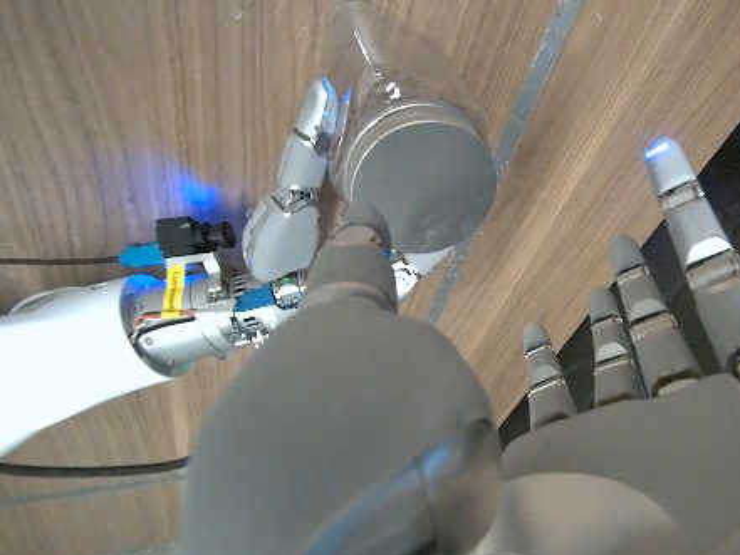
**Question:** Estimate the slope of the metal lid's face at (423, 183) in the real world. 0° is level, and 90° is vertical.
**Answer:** 5°

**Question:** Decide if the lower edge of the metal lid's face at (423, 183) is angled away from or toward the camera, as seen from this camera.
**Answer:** away

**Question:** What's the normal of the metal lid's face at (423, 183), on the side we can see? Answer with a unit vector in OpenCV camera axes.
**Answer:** x=0.06, y=0.58, z=-0.81

